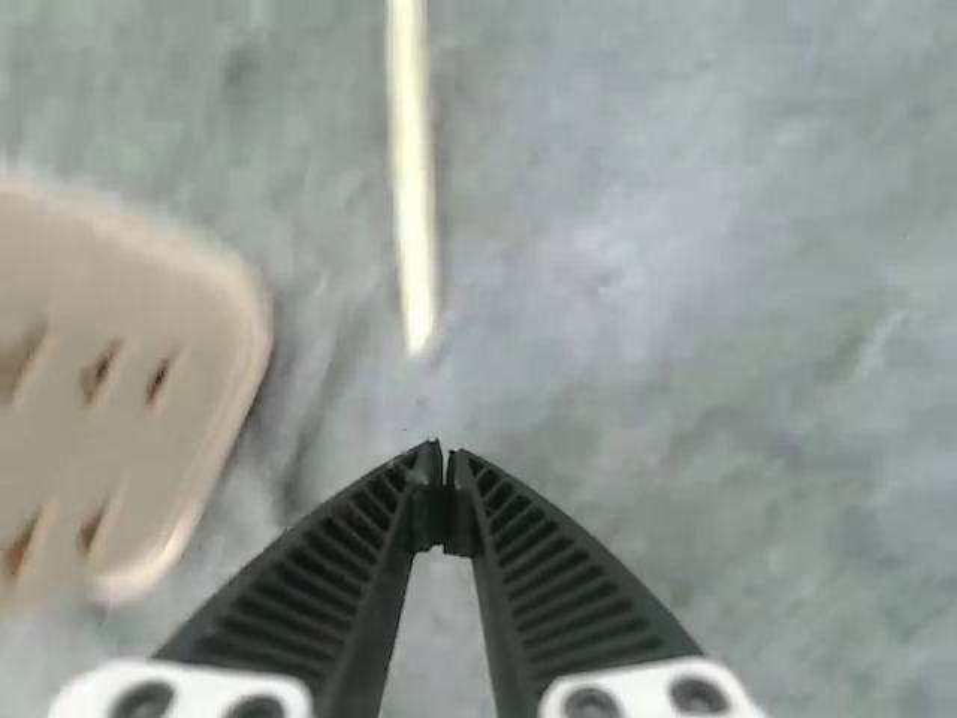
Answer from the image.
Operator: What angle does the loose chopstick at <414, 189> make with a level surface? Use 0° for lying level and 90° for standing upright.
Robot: 1°
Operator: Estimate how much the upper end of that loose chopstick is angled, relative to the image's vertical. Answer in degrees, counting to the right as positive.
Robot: -3
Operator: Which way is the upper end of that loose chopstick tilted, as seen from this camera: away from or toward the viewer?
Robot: away from the viewer
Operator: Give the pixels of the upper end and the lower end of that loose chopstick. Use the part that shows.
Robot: <403, 0> and <424, 354>
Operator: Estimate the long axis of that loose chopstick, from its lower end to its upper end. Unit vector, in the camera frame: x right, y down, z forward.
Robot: [-0.07, -0.99, 0.12]
